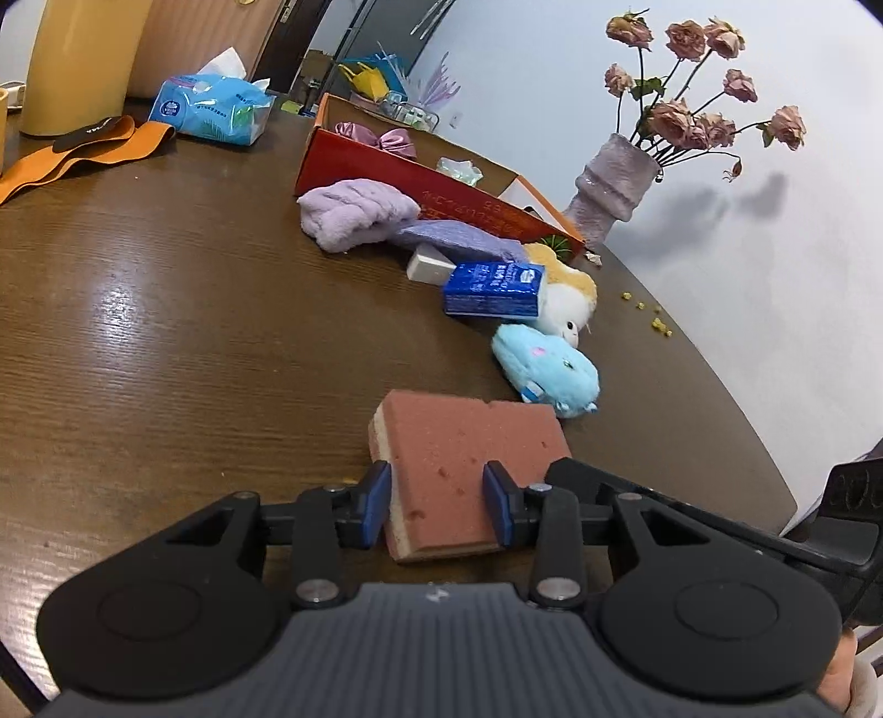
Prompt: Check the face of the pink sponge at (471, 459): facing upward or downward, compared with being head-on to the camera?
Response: Upward

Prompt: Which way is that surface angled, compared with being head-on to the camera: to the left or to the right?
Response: To the right

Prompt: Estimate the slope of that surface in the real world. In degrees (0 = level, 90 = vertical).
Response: 7 degrees

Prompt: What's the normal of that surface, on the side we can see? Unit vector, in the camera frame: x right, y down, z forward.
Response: x=0.47, y=-0.59, z=-0.65

